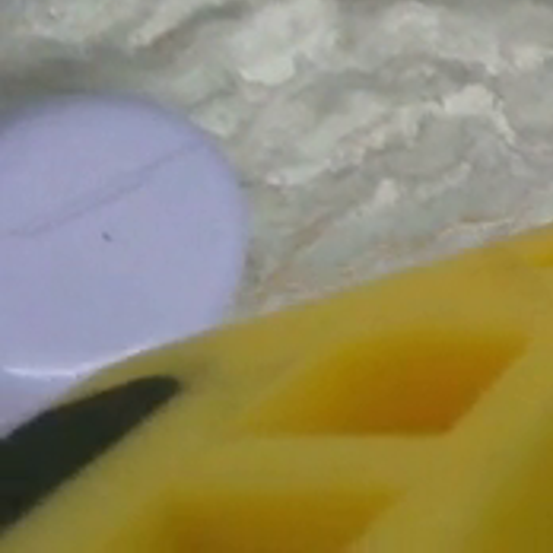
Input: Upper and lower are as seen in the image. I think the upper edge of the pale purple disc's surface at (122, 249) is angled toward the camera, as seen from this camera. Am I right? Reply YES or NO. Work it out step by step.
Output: Normal (right, down, forward): x=0.44, y=-0.13, z=-0.89
Result: NO
